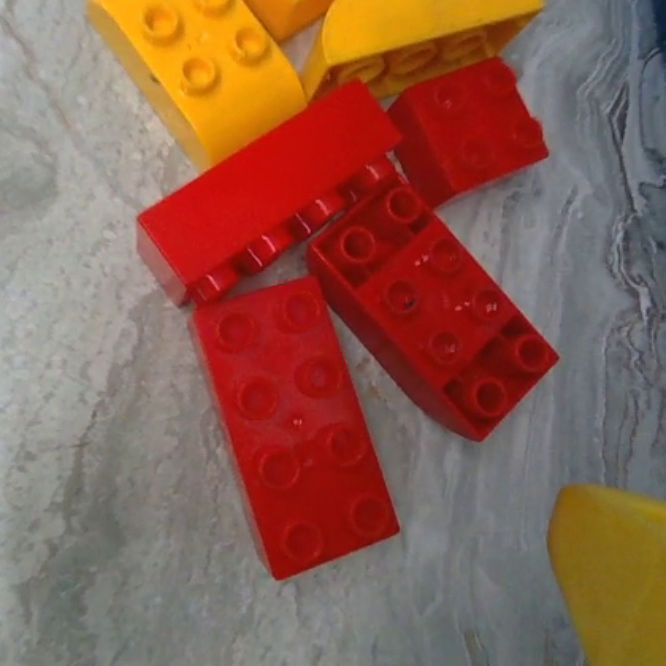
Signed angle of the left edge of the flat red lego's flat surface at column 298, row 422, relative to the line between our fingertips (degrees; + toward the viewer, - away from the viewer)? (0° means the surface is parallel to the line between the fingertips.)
9
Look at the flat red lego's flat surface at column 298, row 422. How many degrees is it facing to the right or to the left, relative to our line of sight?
to the right by 13 degrees
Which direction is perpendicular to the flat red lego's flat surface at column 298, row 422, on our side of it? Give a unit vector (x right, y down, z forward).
(0.28, -0.12, -0.95)
